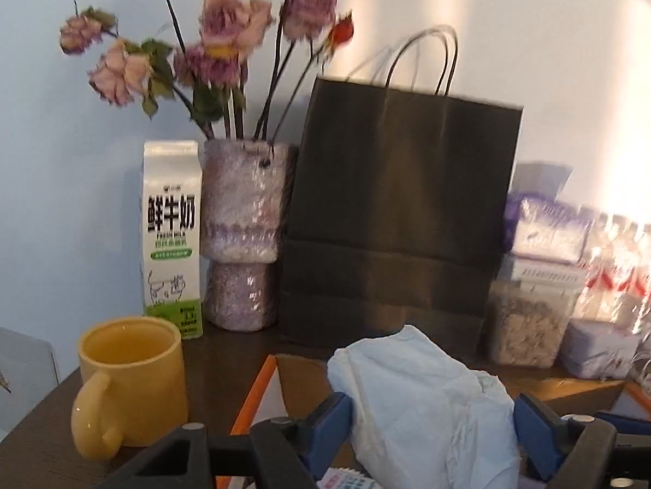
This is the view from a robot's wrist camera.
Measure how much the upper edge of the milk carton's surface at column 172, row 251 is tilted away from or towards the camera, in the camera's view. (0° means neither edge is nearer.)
Towards by 12 deg
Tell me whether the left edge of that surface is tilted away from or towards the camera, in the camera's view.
Towards
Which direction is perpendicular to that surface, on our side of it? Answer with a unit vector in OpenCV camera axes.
(0.50, 0.20, -0.84)
